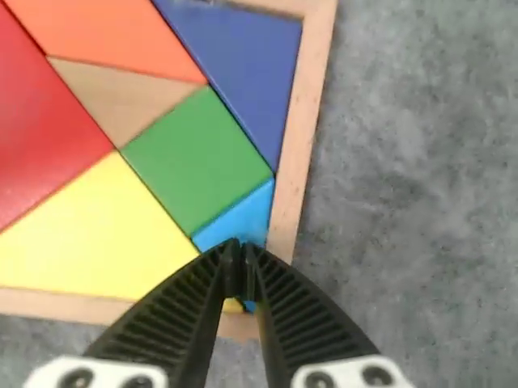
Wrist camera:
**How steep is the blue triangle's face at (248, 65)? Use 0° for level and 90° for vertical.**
2°

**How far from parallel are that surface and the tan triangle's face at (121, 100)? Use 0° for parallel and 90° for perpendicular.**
1°

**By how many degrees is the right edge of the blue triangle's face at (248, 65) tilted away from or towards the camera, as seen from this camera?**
1° away

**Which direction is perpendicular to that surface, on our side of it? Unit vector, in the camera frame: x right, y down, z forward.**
[0.04, 0.13, -0.99]

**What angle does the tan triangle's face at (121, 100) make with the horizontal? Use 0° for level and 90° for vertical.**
3°

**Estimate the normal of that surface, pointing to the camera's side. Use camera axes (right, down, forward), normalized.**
[0.03, 0.13, -0.99]

